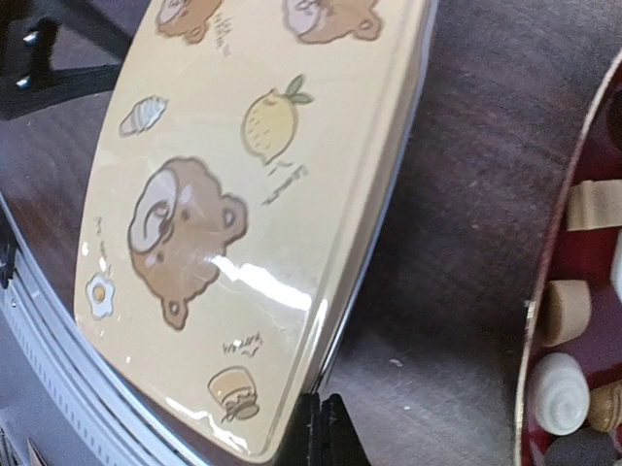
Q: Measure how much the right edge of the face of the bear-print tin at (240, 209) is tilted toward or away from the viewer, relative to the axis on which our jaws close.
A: Toward by 18°
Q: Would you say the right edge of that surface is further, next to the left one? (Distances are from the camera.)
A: No
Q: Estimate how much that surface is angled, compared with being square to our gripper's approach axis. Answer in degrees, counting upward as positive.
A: 23
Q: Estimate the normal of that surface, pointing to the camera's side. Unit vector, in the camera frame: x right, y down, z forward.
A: (-0.34, 0.02, -0.94)
